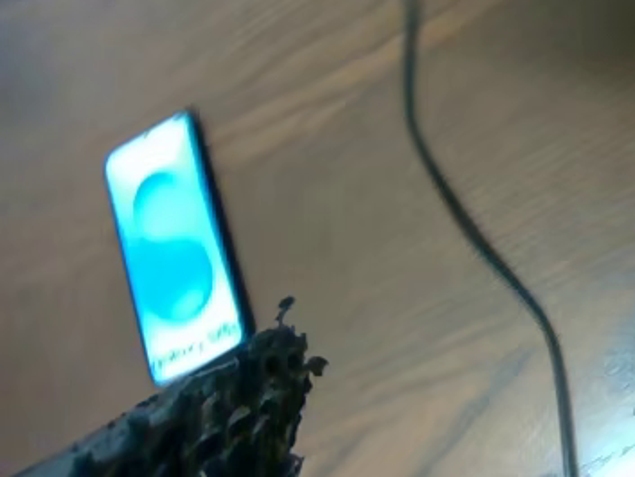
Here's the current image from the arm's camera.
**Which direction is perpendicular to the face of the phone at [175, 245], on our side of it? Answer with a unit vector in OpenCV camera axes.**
x=-0.61, y=0.00, z=-0.79

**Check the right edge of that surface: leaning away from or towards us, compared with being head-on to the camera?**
Towards

